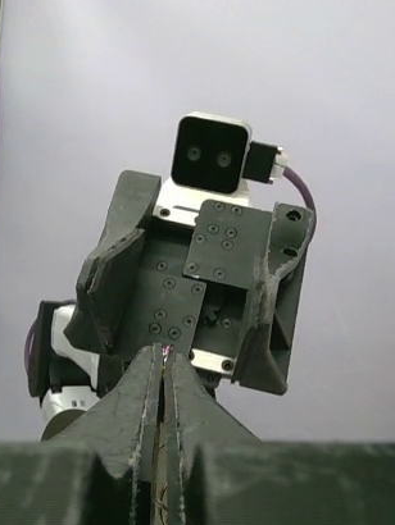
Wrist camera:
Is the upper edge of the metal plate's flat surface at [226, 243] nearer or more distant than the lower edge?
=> more distant
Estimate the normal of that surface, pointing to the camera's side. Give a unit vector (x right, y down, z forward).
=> x=0.01, y=-0.47, z=-0.88
